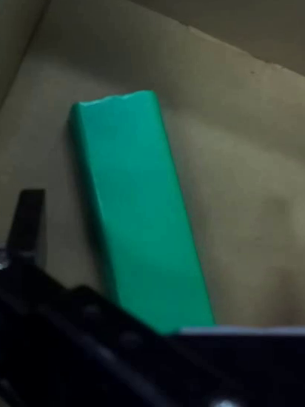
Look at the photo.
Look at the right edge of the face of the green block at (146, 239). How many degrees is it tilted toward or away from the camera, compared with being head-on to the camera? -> Away by 14 degrees
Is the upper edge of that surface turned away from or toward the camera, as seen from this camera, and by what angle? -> Away by 2 degrees
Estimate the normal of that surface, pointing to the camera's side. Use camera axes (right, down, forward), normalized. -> x=0.25, y=-0.09, z=-0.96
